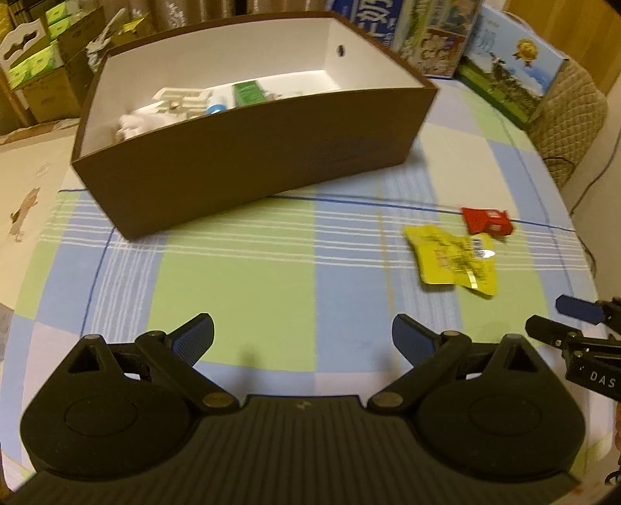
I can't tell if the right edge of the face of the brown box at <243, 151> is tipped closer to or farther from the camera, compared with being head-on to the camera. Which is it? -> Farther
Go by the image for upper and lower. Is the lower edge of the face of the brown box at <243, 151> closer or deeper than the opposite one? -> Deeper
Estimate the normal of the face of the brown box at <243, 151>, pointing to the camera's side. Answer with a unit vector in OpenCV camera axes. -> [0.39, 0.85, -0.36]
